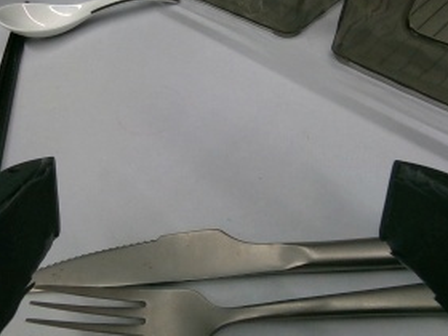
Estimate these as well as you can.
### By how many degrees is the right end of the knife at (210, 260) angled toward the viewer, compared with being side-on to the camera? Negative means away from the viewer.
4

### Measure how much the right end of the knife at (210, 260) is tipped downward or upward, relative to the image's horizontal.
up by 3 degrees

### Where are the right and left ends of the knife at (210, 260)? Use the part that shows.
(397, 250) and (33, 268)

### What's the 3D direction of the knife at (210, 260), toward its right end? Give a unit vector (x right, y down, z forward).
[1.00, -0.08, 0.01]

